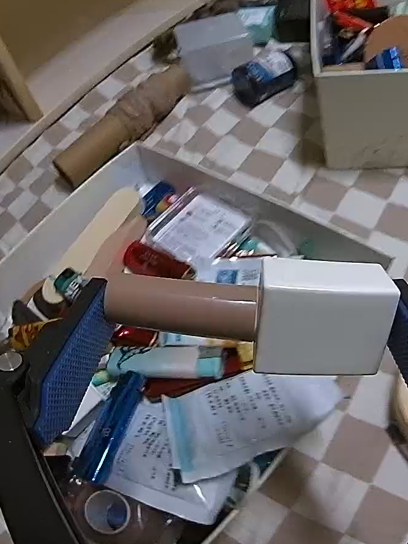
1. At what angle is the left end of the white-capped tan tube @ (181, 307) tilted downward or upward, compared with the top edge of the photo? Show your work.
Ends: left (105, 295); right (257, 316)
Result: 8° up
